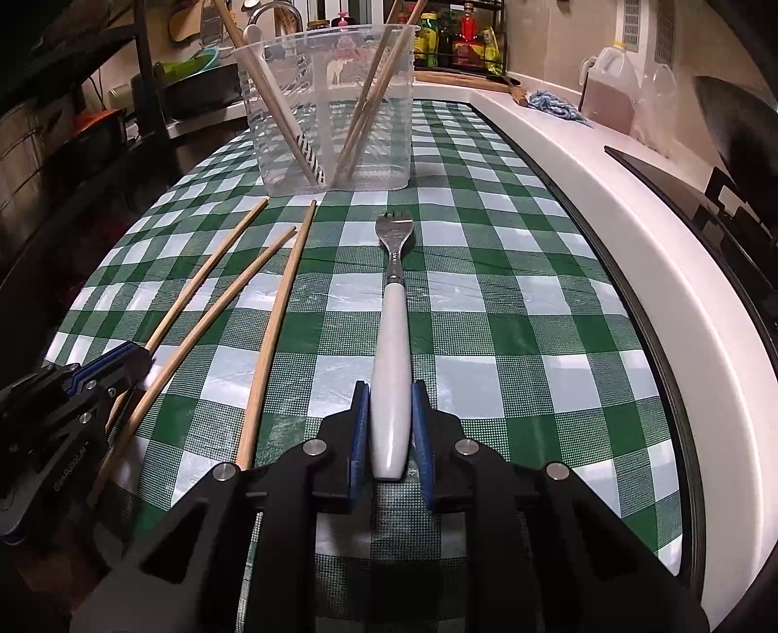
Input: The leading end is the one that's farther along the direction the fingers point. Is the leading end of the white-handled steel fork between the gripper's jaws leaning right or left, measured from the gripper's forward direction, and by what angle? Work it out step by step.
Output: Ends: upper x=395, y=213; lower x=389, y=481
Axis, lower to upper (right, down, forward): [0.03, -0.73, 0.68]
Fingers: [0.00, -0.25, 0.97]
Result: 2° right
